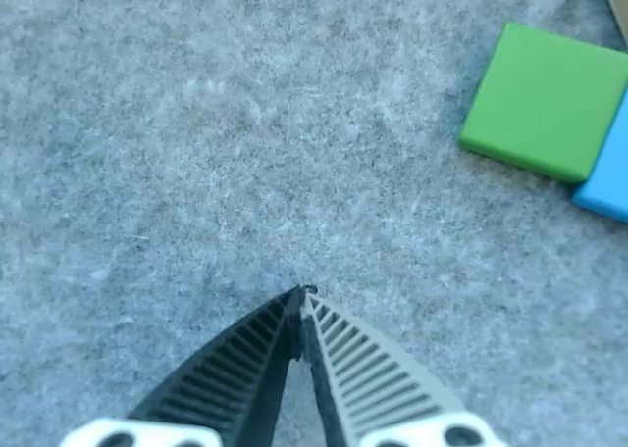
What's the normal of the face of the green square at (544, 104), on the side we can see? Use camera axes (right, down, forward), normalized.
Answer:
(-0.16, -0.09, -0.98)
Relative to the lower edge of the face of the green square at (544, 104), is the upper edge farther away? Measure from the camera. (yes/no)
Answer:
yes
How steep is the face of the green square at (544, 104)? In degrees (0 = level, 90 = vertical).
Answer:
2 degrees
